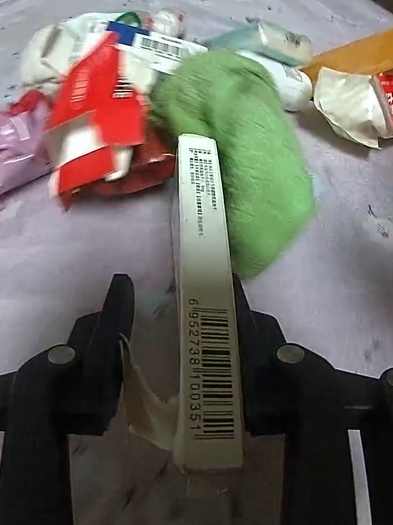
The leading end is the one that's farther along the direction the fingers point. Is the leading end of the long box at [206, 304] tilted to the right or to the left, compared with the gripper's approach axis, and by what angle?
0°
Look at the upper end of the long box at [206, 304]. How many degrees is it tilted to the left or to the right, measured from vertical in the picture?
To the left by 3°
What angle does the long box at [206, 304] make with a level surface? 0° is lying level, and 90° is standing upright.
0°
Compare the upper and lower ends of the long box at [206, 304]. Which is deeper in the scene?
The upper end
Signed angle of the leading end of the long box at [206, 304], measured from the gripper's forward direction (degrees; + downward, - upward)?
-30
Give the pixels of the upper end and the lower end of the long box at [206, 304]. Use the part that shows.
[195, 133] and [214, 471]
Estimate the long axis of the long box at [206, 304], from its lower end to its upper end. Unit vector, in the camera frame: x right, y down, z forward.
[-0.04, -0.83, 0.55]
